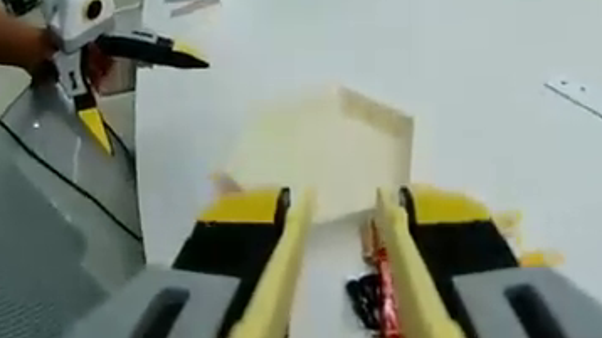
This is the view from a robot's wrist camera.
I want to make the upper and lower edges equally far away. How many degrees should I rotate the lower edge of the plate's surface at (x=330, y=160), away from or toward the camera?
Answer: turn it 44 deg away from the camera
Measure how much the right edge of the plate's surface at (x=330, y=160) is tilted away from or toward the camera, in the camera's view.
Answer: 7 deg toward the camera
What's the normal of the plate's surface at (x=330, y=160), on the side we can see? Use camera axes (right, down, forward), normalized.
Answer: (-0.13, -0.68, -0.72)
